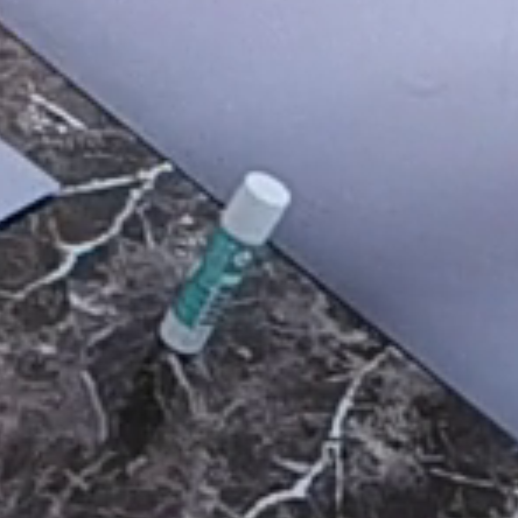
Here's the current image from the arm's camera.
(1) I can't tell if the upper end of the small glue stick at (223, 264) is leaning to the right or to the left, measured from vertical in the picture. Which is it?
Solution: right
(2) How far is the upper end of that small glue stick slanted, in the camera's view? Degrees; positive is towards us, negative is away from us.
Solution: 28
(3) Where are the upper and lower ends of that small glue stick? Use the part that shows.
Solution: (274, 179) and (174, 350)
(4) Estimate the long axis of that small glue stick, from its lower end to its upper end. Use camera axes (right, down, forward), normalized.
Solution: (0.46, -0.76, -0.46)
